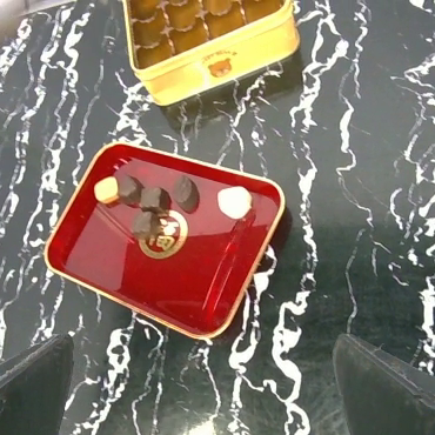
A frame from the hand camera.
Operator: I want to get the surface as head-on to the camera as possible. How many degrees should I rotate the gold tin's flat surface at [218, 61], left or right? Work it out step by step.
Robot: Normal (right, down, forward): [0.17, 0.86, -0.49]
Result: turn it 14° left
